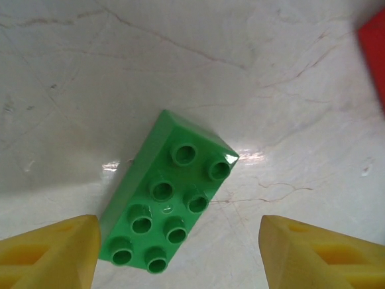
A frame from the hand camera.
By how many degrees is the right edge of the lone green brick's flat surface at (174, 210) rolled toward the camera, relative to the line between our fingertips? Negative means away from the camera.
-12

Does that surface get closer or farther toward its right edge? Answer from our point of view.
Farther

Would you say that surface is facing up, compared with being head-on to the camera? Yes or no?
No

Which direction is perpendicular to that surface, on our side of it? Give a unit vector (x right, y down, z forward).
[0.25, 0.39, -0.88]

